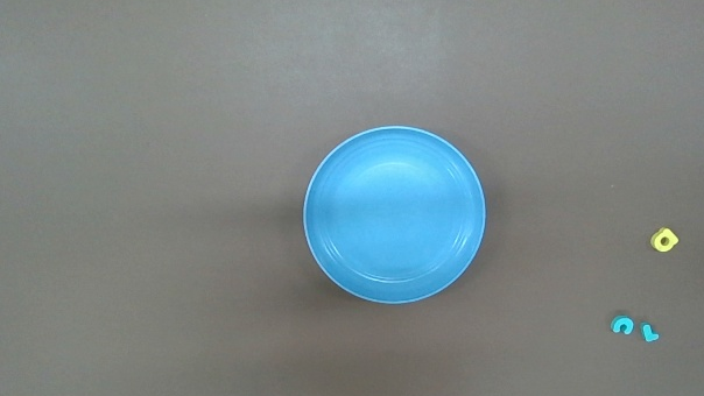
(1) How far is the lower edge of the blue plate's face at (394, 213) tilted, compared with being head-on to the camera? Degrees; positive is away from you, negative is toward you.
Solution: 12
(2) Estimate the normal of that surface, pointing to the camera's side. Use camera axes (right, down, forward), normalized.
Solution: (-0.03, 0.17, -0.98)
